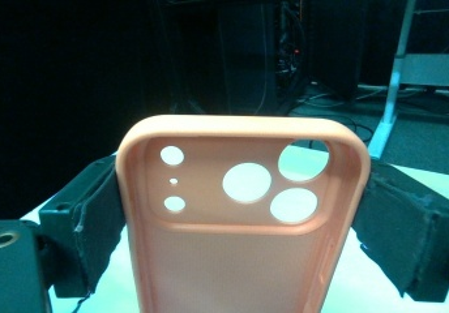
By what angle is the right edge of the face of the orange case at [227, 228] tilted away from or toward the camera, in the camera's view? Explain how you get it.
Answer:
Normal (right, down, forward): [0.03, 0.36, -0.93]
Result: away by 2°
